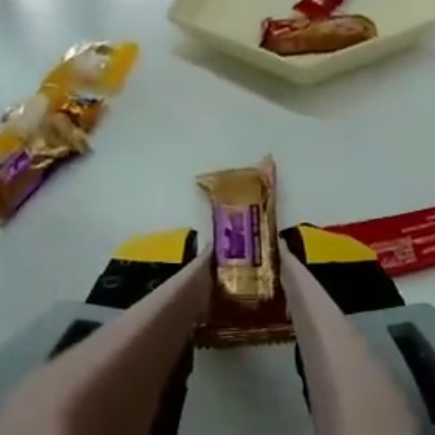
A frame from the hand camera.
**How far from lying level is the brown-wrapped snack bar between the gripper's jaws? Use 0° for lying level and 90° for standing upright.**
13 deg

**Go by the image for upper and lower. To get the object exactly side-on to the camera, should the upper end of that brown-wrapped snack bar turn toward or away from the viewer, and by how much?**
turn it toward the viewer by 33 deg

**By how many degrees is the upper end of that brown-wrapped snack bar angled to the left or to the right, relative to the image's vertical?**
to the left by 2 deg

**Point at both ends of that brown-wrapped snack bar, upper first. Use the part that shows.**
(242,158) and (250,346)

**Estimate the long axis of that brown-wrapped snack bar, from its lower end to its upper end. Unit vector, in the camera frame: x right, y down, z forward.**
x=0.03, y=-0.81, z=0.59

